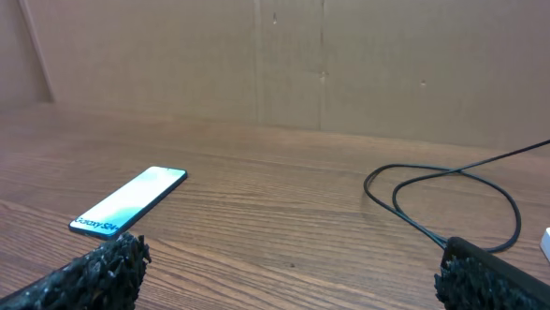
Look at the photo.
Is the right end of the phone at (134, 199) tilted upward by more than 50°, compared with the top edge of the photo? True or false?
False.

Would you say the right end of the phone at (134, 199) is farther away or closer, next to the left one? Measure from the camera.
Farther away.

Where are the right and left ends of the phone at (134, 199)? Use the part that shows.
(180, 164) and (80, 241)

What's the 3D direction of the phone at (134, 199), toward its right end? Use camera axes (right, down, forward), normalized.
x=0.37, y=-0.46, z=0.81

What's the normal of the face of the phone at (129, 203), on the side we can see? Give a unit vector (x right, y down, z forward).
x=-0.06, y=-0.88, z=-0.47

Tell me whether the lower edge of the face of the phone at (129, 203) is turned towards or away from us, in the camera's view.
Towards.

